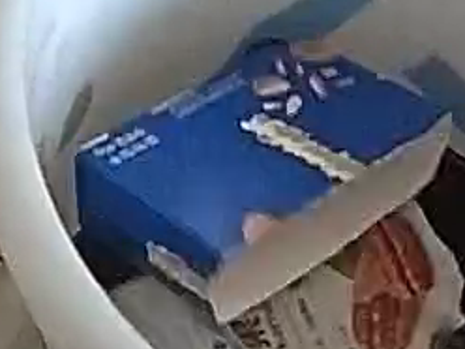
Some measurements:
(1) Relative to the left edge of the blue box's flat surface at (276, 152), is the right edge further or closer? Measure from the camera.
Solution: Further
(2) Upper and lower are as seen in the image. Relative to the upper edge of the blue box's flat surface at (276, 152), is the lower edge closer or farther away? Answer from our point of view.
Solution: Closer
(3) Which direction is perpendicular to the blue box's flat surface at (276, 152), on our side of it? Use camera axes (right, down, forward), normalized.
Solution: [0.09, -0.73, -0.68]
